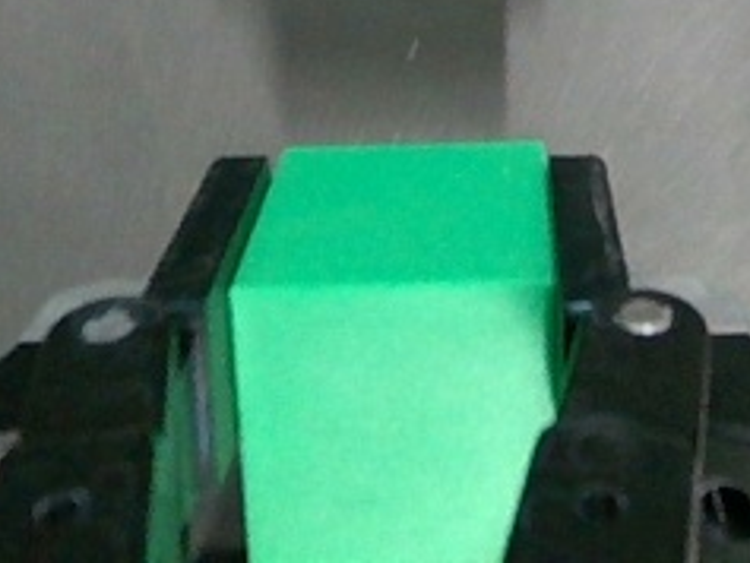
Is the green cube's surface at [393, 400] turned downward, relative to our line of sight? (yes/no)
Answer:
Yes
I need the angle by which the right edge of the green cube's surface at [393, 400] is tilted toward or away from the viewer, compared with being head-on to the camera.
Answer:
3 degrees toward the viewer
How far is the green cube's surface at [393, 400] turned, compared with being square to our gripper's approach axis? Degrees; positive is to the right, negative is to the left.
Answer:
2
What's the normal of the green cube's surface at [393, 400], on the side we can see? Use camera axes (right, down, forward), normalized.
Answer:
(-0.06, 0.40, -0.91)
